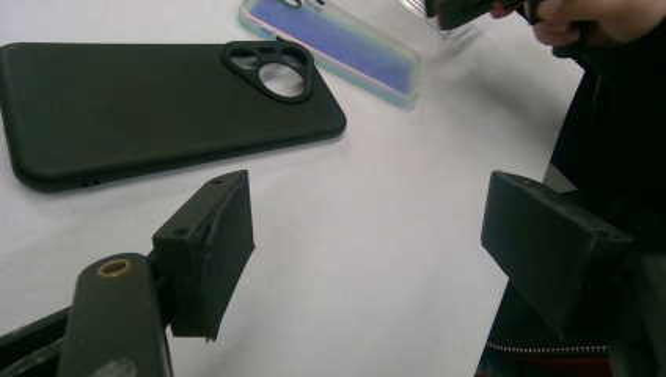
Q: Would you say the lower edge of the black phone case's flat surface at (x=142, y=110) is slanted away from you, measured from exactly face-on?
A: No
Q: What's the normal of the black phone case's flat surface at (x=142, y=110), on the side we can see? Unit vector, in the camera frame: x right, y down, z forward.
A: [0.40, -0.47, -0.79]
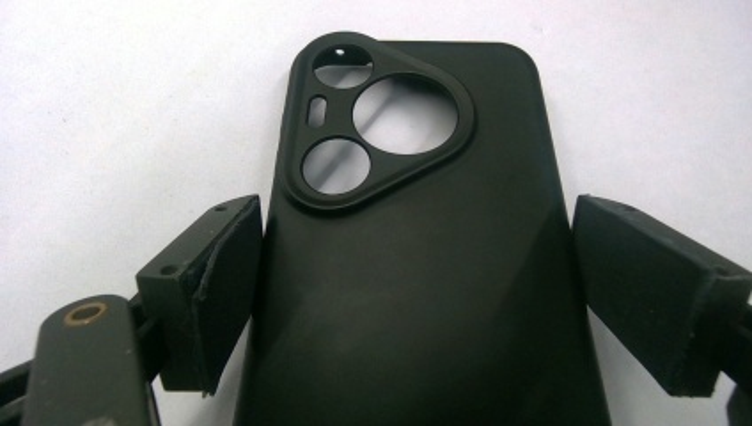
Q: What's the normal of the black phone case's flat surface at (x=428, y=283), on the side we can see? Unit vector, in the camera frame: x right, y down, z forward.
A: [0.00, -0.42, -0.91]
